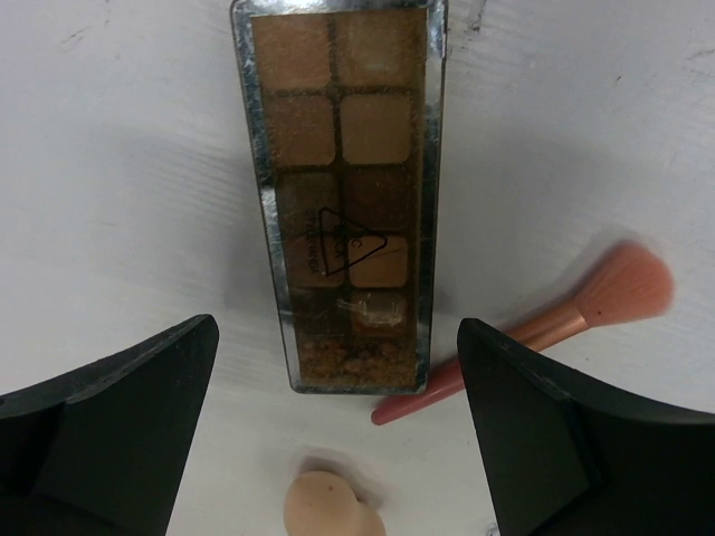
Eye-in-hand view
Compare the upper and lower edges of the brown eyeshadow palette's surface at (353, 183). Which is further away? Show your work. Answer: Normal (right, down, forward): [-0.05, 0.49, -0.87]
Result: the lower edge
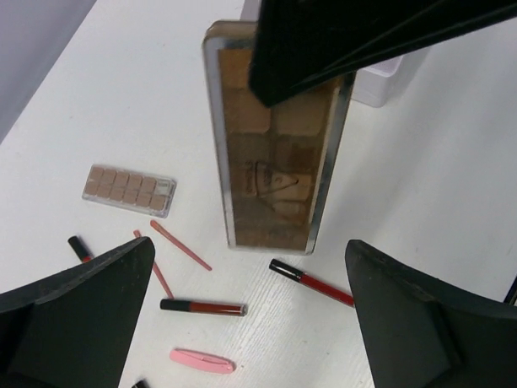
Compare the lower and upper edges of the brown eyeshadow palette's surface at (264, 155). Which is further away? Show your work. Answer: Normal (right, down, forward): [-0.15, 0.72, -0.68]
Result: the lower edge
